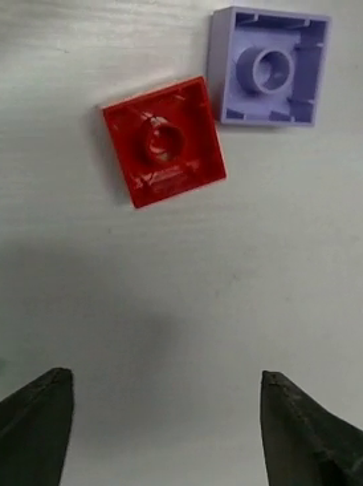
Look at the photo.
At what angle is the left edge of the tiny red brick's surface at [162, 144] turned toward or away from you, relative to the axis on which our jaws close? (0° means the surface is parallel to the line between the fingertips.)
12° toward me
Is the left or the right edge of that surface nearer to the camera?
the left edge
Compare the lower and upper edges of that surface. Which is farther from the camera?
the lower edge
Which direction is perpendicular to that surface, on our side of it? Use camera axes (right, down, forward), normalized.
(0.20, 0.32, -0.93)
